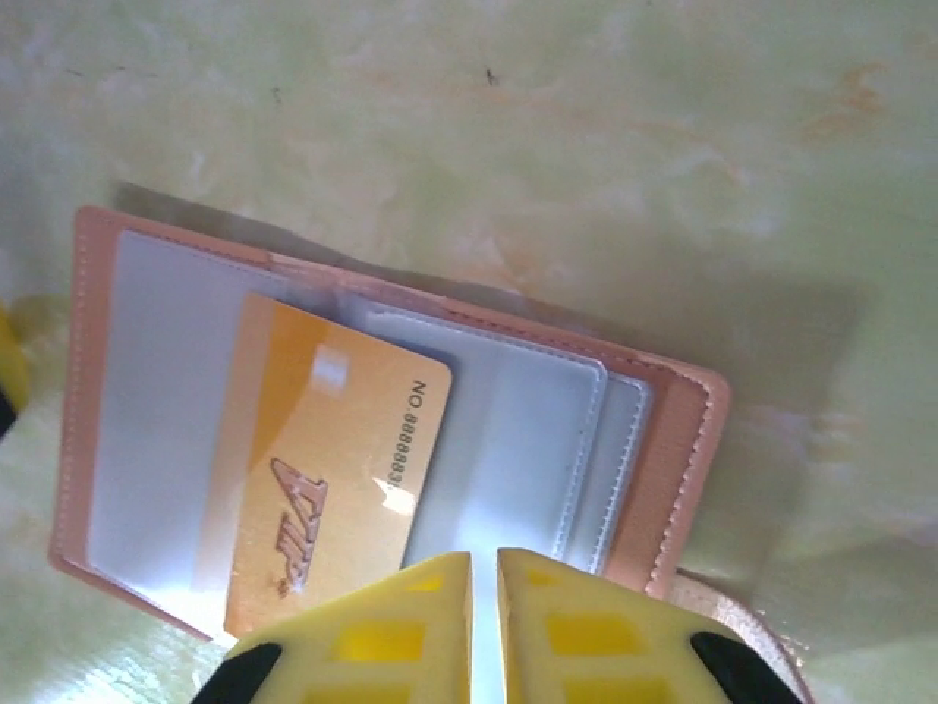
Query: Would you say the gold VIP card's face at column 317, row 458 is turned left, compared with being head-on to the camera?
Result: Yep.
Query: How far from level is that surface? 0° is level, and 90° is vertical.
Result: 0°.
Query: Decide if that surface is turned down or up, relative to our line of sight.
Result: Down.
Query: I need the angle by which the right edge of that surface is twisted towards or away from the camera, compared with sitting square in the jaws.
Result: 19° towards.
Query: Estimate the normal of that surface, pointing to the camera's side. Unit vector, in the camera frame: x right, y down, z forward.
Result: [-0.34, 0.10, -0.94]
